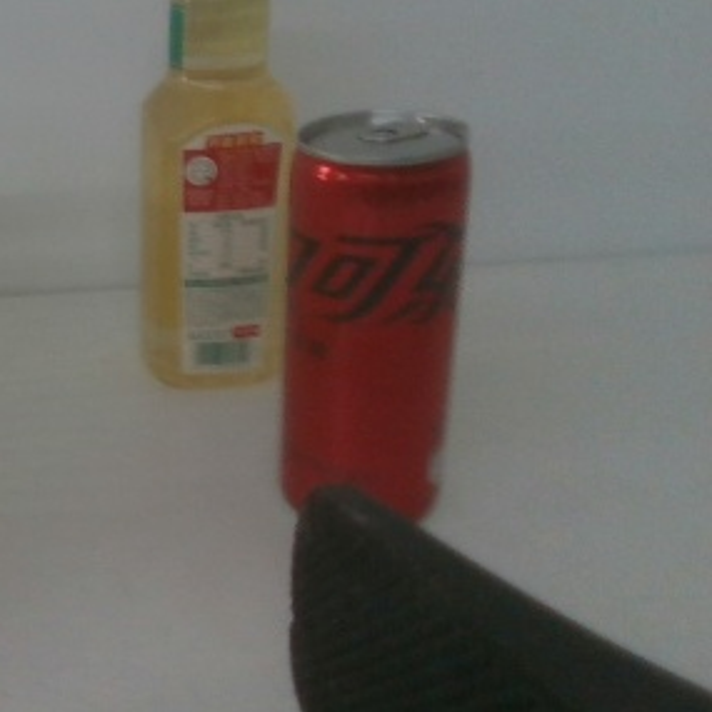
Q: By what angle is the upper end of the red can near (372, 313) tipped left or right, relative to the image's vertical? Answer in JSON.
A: {"direction": "right", "degrees": 5}
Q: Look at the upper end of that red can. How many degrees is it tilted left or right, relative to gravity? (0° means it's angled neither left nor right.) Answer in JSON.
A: {"direction": "left", "degrees": 1}
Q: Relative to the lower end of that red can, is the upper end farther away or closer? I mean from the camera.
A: Closer.
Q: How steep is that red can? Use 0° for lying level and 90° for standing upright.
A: 86°.
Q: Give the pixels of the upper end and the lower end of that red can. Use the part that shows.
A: (389, 113) and (356, 513)
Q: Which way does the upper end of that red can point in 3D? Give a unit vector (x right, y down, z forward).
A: [0.07, -0.85, -0.52]
